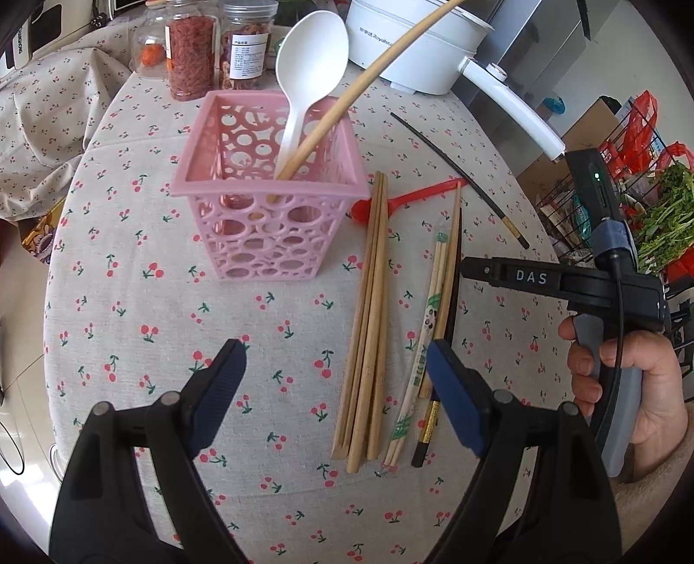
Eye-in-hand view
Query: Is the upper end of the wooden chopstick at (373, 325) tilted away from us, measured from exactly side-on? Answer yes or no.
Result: yes
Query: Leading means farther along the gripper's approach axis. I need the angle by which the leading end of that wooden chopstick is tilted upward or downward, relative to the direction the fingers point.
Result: up by 51 degrees
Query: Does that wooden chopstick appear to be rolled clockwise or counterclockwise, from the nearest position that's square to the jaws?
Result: CW
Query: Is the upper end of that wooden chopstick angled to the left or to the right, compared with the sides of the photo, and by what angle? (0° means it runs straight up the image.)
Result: right by 6 degrees
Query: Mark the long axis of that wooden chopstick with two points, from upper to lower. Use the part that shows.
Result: (385, 174) and (352, 473)
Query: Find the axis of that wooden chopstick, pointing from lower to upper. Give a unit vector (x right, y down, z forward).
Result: [0.13, -0.92, 0.37]
